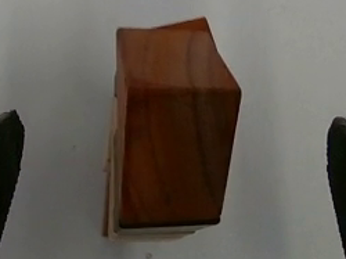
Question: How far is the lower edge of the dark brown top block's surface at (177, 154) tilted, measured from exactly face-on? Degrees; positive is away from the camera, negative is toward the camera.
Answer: 23

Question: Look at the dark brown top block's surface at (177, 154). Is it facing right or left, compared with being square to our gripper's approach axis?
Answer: right

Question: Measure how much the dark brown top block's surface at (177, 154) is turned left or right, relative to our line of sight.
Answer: right by 7°

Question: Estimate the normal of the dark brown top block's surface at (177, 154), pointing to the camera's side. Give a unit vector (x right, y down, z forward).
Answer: [0.10, 0.34, -0.94]

